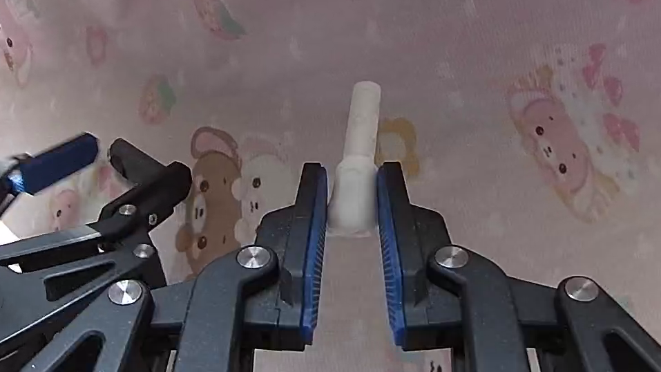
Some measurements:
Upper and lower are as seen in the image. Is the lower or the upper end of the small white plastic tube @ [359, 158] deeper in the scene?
the upper end
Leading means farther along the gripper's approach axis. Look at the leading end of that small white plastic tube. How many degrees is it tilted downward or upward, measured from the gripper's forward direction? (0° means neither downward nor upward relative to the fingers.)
upward by 24°
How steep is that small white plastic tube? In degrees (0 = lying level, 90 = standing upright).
11°
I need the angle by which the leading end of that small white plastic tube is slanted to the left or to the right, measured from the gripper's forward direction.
to the right by 5°
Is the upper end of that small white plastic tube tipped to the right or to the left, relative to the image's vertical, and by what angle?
to the right by 5°
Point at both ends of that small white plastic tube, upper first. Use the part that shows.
[365, 81] and [351, 235]
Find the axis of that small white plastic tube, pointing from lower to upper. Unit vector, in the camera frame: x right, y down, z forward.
(0.12, -0.81, 0.57)
